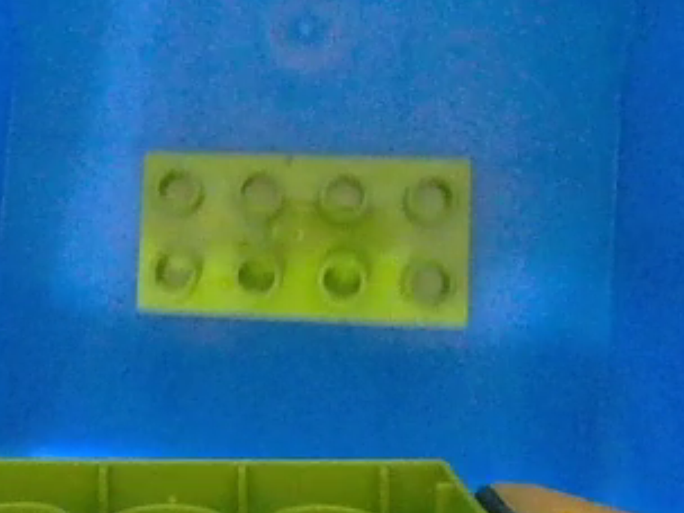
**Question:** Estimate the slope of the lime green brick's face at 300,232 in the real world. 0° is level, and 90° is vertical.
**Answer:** 1°

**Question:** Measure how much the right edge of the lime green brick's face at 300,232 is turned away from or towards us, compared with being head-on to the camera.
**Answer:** 0°

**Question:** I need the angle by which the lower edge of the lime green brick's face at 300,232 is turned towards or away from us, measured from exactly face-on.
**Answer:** towards by 3°

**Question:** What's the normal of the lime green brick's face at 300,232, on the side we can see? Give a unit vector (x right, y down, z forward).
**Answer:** [0.05, -0.02, -1.00]

